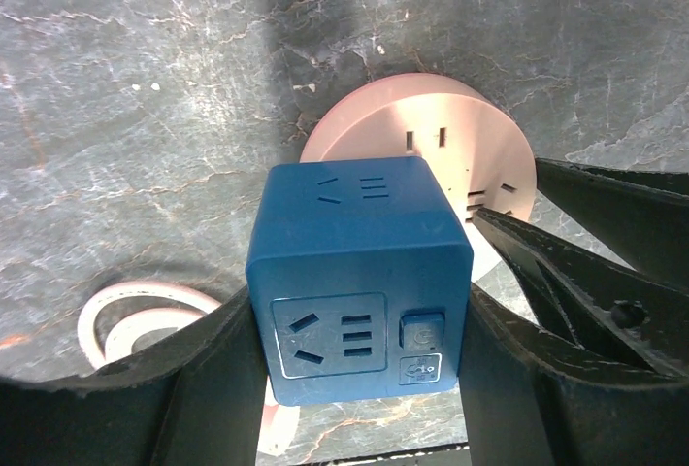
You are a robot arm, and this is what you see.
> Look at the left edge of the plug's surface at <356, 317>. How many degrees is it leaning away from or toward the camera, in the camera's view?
6° toward the camera
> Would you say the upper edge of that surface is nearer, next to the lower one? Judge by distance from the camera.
yes
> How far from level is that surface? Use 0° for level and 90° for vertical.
4°
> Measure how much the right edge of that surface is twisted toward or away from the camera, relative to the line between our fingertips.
5° away from the camera
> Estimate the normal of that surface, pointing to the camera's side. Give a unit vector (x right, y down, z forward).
x=0.05, y=0.50, z=-0.87
